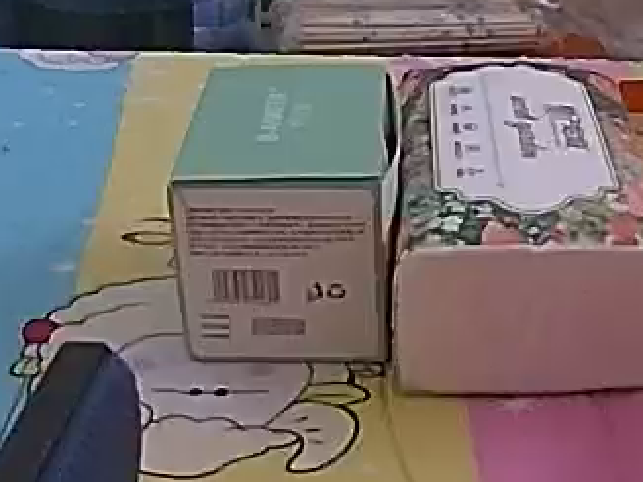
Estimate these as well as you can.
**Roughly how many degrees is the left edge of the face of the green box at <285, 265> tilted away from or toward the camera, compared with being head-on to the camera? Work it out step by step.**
Normal (right, down, forward): x=-0.08, y=0.46, z=-0.88
Result: 7° away from the camera

